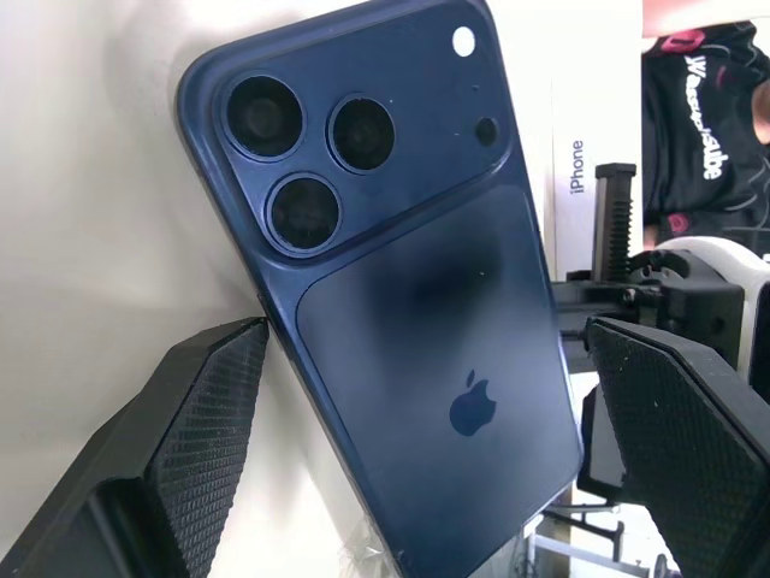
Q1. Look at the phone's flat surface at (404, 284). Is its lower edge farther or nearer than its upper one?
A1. Farther.

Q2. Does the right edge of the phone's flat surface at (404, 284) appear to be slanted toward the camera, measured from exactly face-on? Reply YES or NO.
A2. NO

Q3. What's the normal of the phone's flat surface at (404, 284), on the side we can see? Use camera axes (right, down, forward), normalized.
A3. [0.46, 0.18, -0.87]

